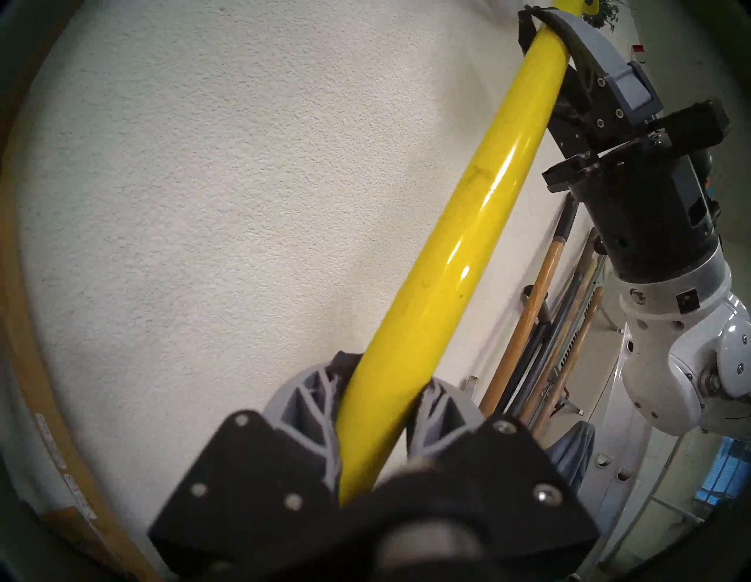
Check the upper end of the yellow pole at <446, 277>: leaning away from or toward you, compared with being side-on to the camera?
away from me

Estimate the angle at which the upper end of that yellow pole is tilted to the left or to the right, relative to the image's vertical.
to the right by 25 deg

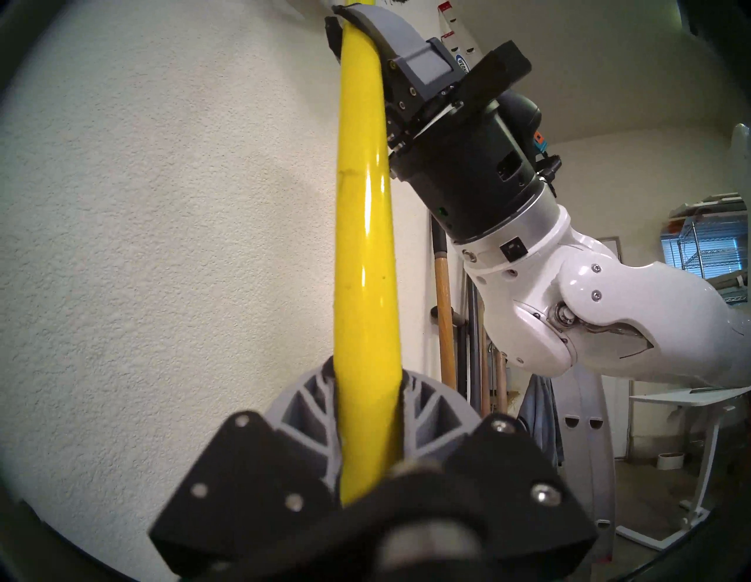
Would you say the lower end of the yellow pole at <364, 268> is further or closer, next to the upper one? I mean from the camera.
closer

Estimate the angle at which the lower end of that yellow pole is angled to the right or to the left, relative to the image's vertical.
to the right by 2 deg

